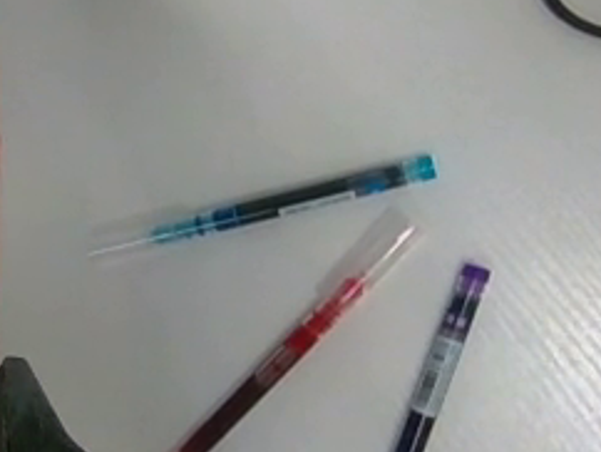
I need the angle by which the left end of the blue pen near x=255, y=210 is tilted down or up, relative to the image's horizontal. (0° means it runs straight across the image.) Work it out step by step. Ends: left x=89, y=248; right x=436, y=168
Result: 13 degrees down
